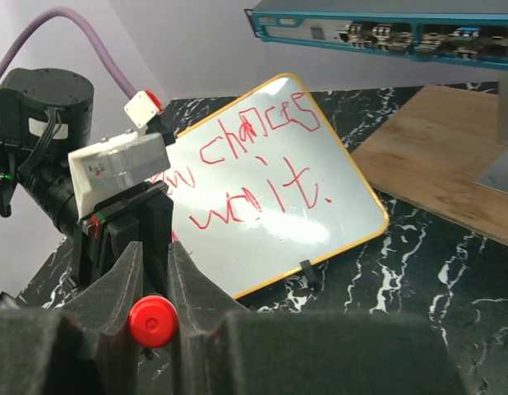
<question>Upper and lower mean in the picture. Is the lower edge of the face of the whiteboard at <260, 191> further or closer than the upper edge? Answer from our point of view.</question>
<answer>closer</answer>
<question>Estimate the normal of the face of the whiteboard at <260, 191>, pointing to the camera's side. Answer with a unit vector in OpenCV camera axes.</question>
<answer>(-0.13, -0.17, -0.98)</answer>
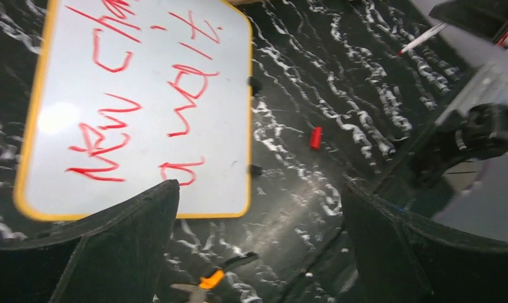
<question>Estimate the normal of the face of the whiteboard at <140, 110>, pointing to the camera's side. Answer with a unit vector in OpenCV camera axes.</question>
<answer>(0.72, -0.14, -0.68)</answer>
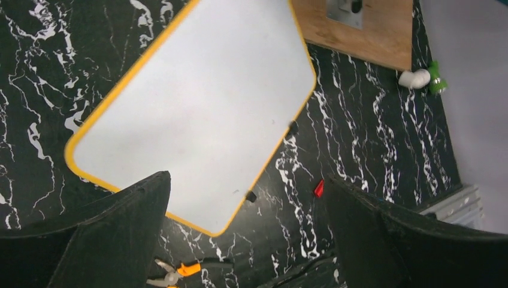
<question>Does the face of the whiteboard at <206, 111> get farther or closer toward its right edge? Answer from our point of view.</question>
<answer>farther</answer>
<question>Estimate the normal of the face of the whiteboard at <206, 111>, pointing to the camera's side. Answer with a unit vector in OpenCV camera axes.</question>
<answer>(0.74, 0.30, -0.60)</answer>
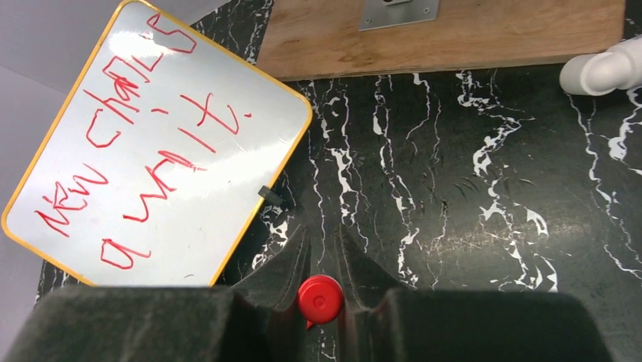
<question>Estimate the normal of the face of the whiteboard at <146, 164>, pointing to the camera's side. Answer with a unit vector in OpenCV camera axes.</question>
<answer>(-0.04, 0.03, -1.00)</answer>
